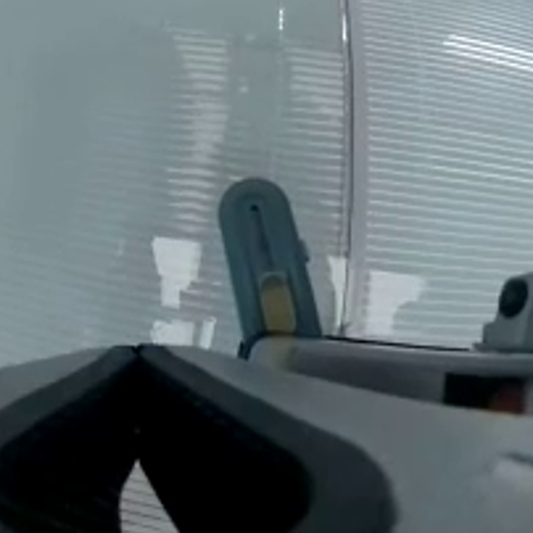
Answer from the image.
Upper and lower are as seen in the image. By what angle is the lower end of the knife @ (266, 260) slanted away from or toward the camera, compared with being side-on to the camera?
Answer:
toward the camera by 8 degrees
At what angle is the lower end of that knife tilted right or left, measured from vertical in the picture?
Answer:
right by 14 degrees
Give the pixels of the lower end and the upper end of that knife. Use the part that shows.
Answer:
(285, 346) and (245, 178)
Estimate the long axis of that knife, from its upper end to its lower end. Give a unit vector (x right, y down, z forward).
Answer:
(0.23, 0.97, -0.12)
